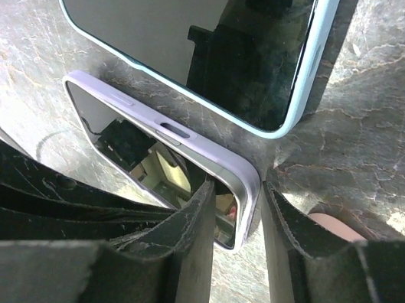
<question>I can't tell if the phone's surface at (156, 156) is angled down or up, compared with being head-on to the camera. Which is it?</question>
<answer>Down.</answer>
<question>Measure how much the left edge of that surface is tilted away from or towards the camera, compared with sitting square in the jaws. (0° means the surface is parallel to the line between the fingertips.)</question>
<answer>35° away.</answer>
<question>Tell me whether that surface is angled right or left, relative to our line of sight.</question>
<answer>Left.</answer>
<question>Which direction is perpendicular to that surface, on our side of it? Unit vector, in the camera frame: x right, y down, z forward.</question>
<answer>[-0.65, 0.54, -0.53]</answer>
